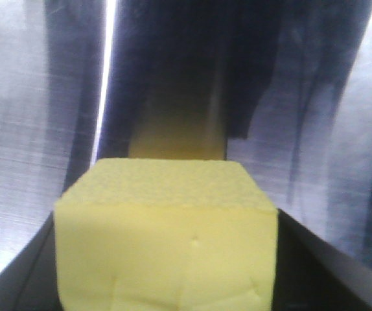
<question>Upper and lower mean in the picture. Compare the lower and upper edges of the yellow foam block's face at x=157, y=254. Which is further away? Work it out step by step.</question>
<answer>Normal (right, down, forward): (0.07, 0.10, -0.99)
Result: lower</answer>
